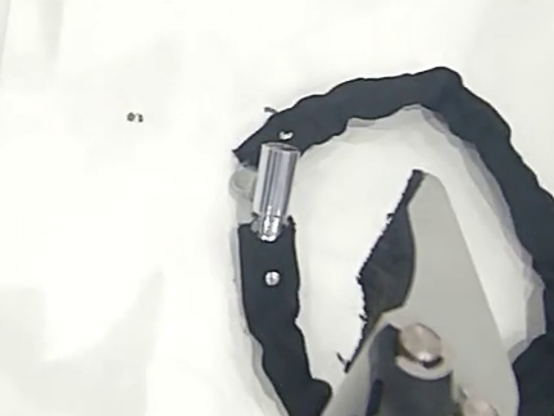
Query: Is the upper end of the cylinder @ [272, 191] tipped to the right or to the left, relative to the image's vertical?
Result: Right
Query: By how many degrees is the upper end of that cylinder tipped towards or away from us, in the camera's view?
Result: Towards by 7°
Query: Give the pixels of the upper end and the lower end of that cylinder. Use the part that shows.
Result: [280, 142] and [264, 241]
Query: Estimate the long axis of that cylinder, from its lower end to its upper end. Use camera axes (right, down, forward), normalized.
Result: [0.16, -0.98, -0.15]
